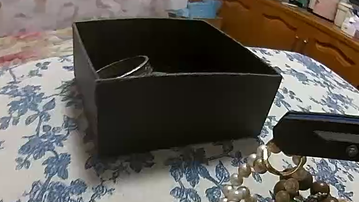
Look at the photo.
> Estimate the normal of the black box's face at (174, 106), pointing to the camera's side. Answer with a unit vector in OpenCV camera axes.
x=0.38, y=0.53, z=-0.75
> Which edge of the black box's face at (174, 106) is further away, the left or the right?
the right edge
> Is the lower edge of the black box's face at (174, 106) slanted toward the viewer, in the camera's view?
no
